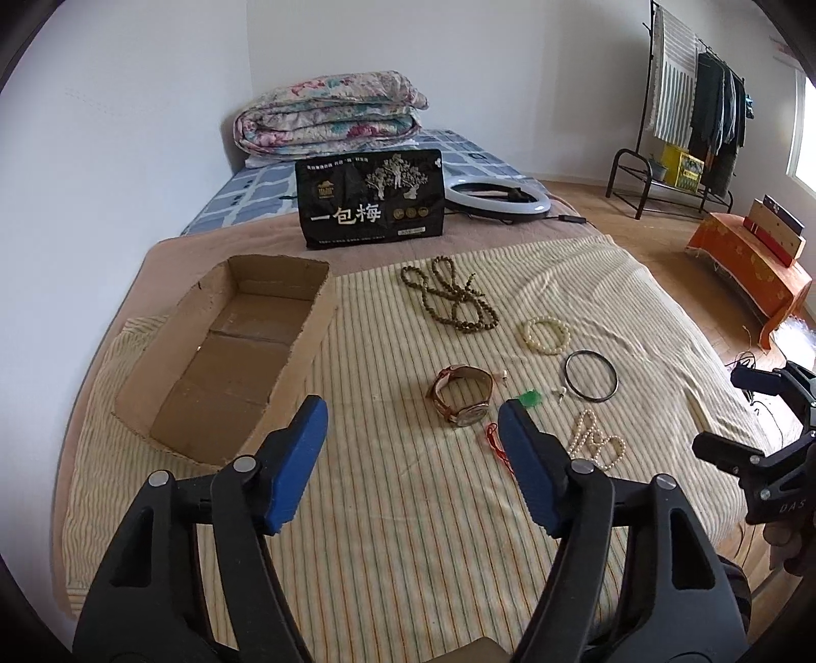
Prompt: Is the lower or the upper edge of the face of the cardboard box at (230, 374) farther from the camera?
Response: The upper edge.

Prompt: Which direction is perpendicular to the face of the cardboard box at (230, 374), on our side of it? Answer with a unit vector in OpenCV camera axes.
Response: x=0.01, y=-0.69, z=-0.73

